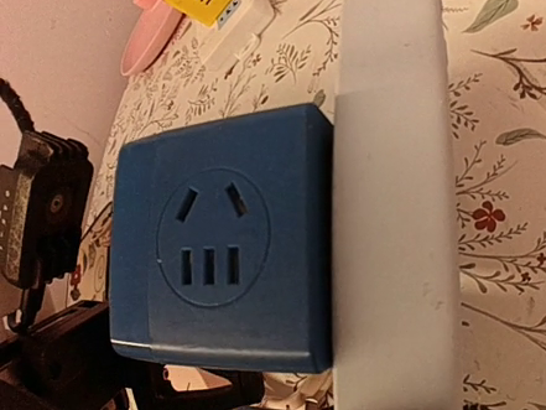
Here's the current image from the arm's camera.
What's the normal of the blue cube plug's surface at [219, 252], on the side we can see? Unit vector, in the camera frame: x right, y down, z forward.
[-0.42, -0.21, -0.88]
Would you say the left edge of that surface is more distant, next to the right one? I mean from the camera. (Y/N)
Y
